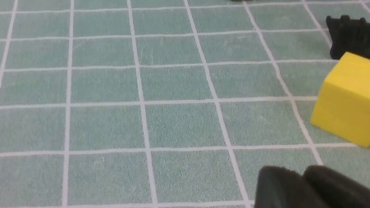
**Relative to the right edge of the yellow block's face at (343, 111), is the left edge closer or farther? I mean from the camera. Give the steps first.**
Normal (right, down, forward): (-0.57, 0.55, -0.61)
Result: Farther

